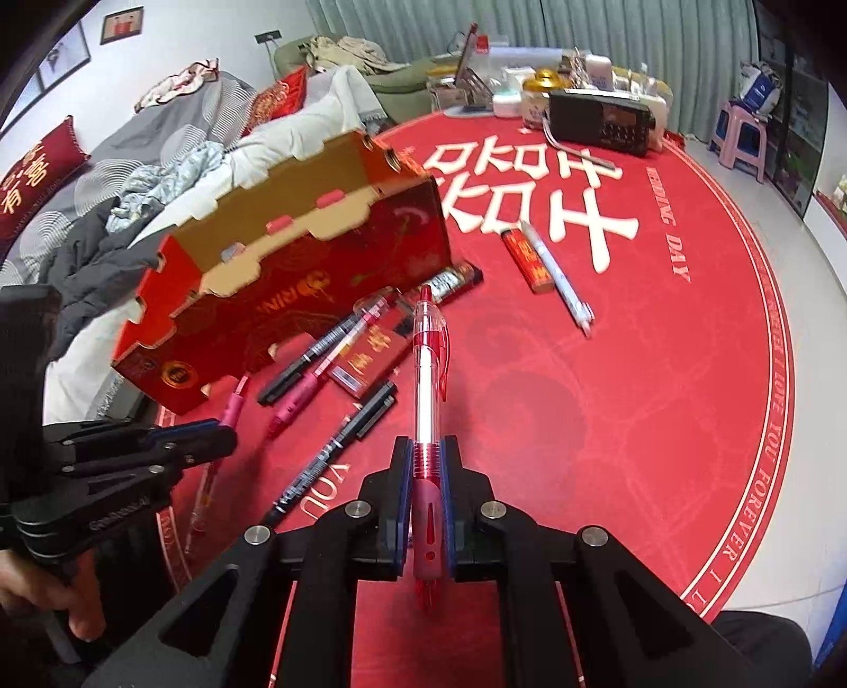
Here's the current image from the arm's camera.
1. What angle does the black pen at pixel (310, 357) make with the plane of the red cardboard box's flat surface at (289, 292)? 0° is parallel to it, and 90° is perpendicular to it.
19°
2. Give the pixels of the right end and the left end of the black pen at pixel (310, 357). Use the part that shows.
(361, 312) and (260, 405)
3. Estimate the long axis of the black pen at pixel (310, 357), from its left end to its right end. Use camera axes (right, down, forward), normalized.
(0.72, -0.66, 0.24)
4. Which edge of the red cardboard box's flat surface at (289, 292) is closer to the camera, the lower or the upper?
upper
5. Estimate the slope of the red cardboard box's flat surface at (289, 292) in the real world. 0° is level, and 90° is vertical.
89°
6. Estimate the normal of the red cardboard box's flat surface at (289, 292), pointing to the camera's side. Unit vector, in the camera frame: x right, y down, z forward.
(0.39, 0.70, -0.60)
